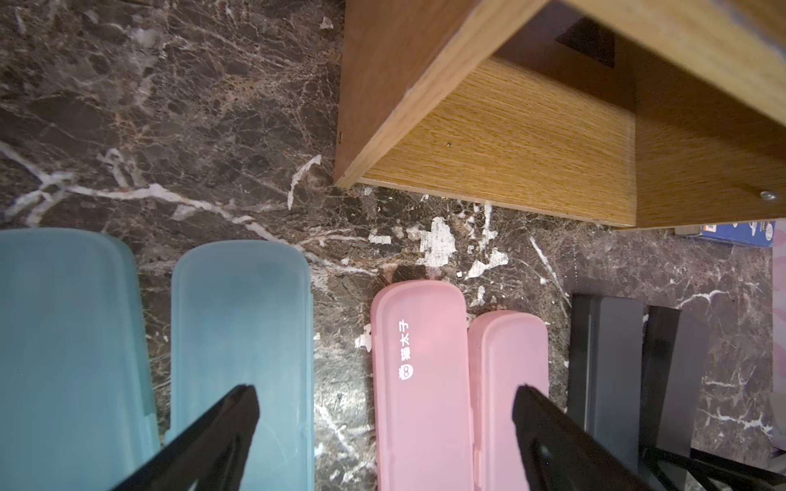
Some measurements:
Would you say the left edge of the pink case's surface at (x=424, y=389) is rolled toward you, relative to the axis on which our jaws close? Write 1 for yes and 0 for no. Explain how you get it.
Normal (right, down, forward): x=0.40, y=-0.03, z=-0.92
Line between the fingertips: x=1.00, y=0.00, z=0.03
Result: 1
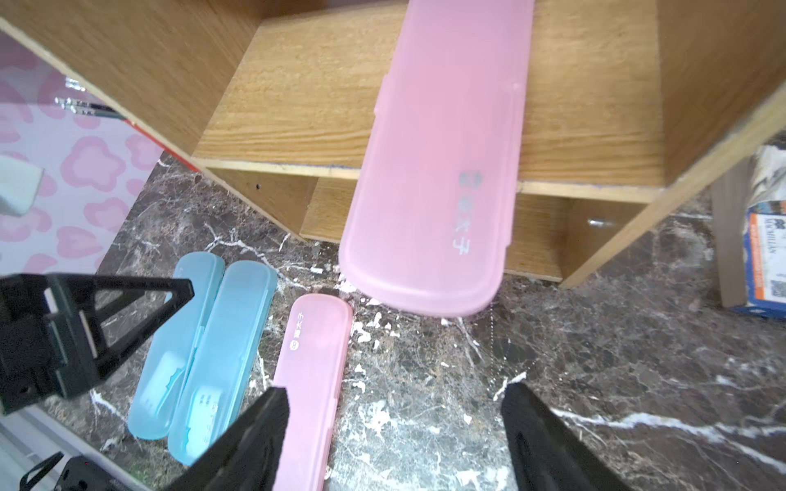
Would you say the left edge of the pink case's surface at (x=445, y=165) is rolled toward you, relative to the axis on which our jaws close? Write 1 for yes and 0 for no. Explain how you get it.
Normal (right, down, forward): x=-0.23, y=-0.35, z=-0.91
Line between the fingertips: x=1.00, y=0.01, z=0.01
Result: 0
